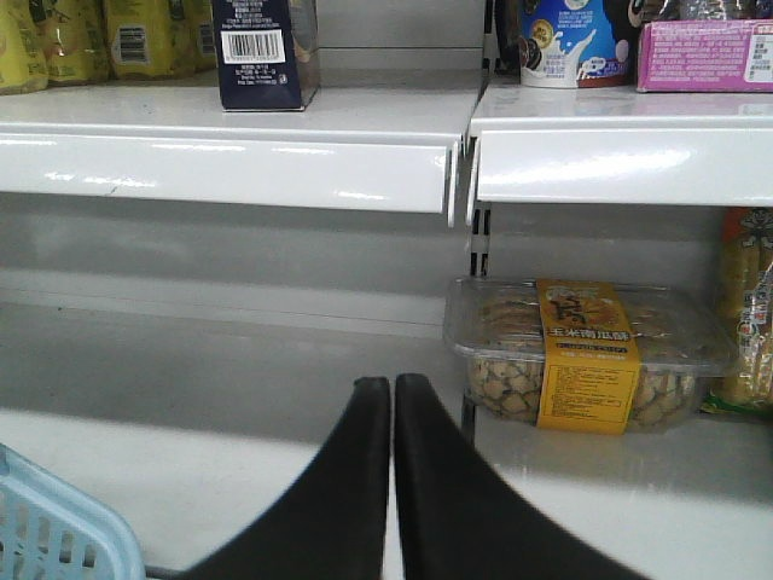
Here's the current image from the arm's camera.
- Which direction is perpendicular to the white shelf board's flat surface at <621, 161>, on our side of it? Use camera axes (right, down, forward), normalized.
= (-0.18, 0.08, -0.98)
